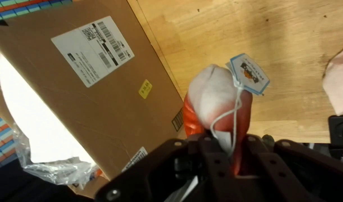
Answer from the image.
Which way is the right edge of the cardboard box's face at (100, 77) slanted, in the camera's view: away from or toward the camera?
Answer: away
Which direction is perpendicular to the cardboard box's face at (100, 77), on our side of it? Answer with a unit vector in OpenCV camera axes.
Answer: x=0.76, y=-0.18, z=-0.63
